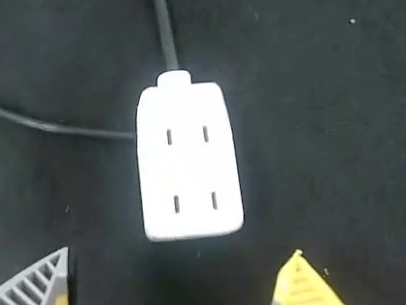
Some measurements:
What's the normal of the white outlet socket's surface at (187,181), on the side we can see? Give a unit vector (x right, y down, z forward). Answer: x=0.17, y=-0.23, z=-0.96
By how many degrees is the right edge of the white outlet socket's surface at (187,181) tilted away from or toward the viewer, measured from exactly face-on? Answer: 8° away
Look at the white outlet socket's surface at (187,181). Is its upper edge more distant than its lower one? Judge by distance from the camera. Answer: Yes
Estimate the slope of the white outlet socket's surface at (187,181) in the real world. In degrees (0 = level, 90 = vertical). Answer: 5°
